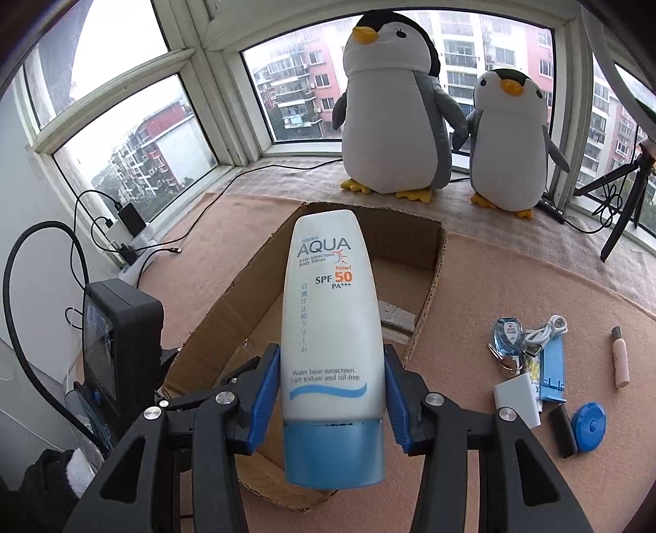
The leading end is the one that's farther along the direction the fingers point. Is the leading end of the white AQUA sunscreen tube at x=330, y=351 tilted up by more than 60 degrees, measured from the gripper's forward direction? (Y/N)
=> N
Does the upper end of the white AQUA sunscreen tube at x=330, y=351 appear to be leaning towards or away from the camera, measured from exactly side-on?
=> Away
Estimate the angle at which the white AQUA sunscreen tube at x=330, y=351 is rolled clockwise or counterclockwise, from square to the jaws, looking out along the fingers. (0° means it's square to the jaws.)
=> Counterclockwise by 3 degrees
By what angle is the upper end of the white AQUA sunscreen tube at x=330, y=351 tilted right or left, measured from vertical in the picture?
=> Left by 2 degrees
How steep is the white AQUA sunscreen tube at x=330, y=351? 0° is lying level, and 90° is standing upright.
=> 11 degrees
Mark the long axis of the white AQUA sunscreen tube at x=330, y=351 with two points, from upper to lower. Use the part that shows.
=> x=325, y=210 and x=336, y=489
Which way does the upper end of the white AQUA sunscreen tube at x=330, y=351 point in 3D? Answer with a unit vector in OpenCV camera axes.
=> [-0.03, -0.85, 0.53]
